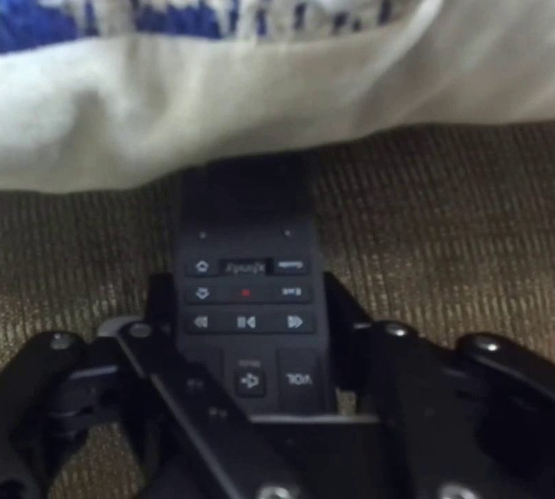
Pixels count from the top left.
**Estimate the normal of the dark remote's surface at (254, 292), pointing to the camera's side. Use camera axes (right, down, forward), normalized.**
(0.11, -0.43, -0.90)

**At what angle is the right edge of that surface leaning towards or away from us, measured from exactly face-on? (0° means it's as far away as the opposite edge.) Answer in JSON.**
{"direction": "away", "degrees": 5}

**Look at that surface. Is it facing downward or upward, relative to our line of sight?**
Up

